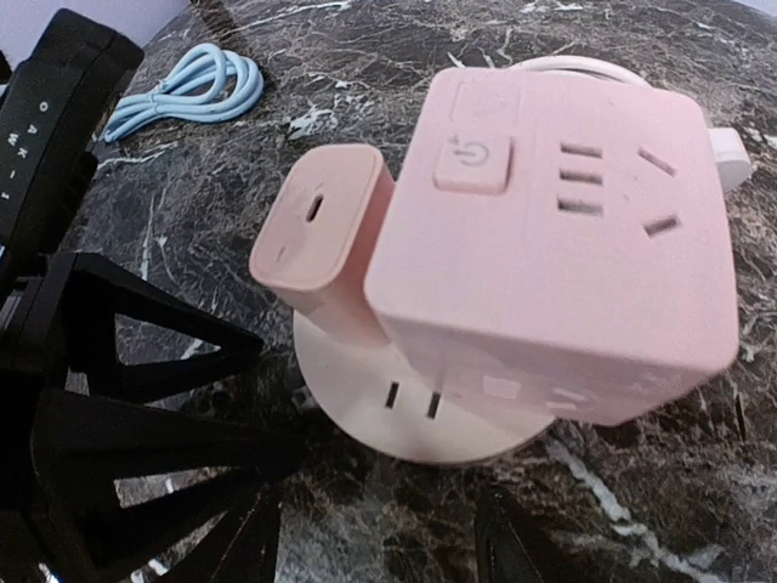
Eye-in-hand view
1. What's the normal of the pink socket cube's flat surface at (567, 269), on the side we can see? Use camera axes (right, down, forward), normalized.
[-0.24, -0.37, -0.90]
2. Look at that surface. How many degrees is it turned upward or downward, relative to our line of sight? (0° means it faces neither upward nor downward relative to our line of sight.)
25° up
